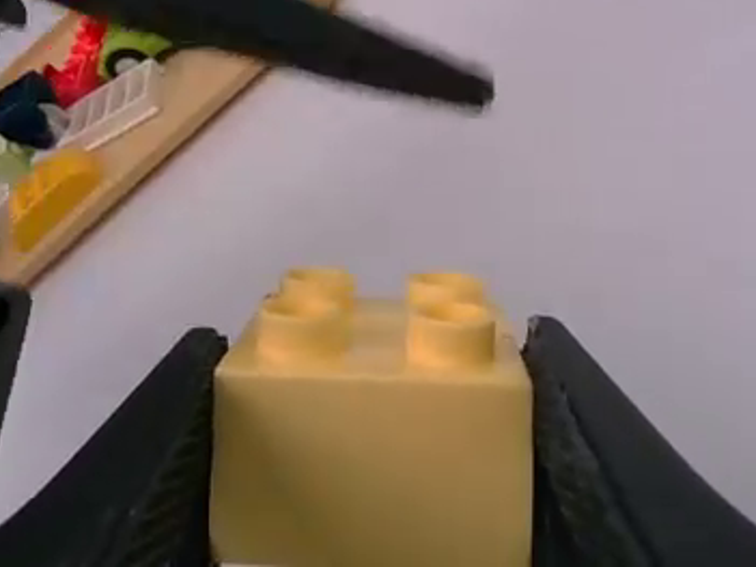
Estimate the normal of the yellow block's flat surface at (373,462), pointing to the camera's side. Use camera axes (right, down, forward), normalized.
(-0.02, 0.27, -0.96)
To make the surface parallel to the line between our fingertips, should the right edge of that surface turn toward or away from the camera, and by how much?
turn it away from the camera by 1°
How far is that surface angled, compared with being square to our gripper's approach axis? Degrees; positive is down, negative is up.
-25
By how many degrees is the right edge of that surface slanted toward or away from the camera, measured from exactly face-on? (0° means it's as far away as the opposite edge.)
toward by 2°
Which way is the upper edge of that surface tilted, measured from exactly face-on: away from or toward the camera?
toward
